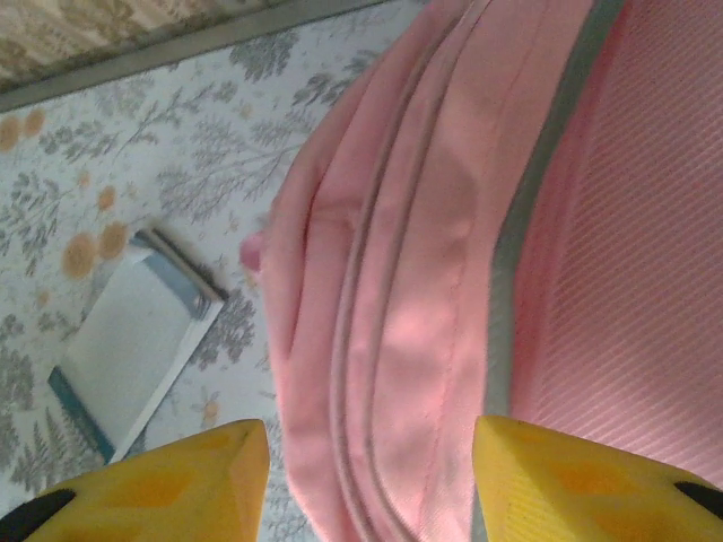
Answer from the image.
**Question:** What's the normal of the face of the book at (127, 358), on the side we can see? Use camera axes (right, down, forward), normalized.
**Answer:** (-0.37, -0.13, -0.92)

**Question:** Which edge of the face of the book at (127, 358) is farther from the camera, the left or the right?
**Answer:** Left

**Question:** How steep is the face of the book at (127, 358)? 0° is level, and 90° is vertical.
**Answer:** 2°

